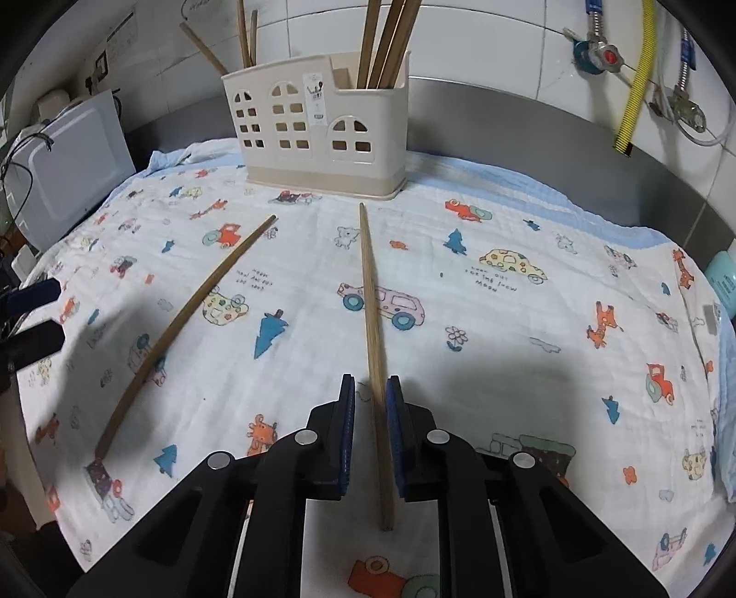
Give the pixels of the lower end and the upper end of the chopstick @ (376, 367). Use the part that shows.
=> (388, 530) and (362, 202)
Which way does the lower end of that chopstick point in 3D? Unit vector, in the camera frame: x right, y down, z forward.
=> (0.06, 0.76, -0.65)
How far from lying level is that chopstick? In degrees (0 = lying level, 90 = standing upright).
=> 0°
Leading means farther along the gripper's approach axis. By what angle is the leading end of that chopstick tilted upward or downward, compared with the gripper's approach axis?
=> 37° upward
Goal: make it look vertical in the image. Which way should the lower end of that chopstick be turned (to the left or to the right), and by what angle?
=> turn it 5° to the left
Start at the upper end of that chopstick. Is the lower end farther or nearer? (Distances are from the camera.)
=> nearer
